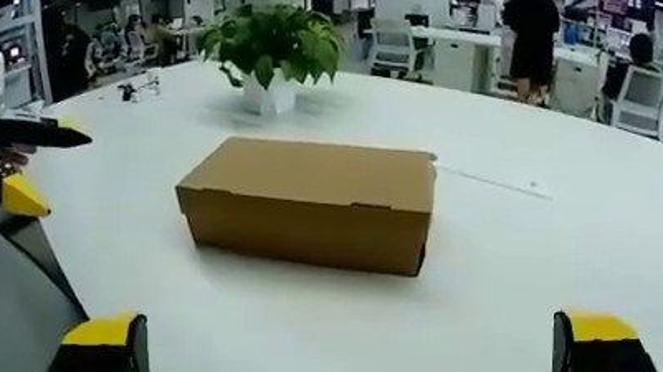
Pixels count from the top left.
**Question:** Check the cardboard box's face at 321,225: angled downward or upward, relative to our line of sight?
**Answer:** Down.

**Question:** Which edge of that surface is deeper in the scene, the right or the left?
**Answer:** Left.

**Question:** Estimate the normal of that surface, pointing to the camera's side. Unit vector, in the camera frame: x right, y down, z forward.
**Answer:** (-0.22, 0.51, -0.83)

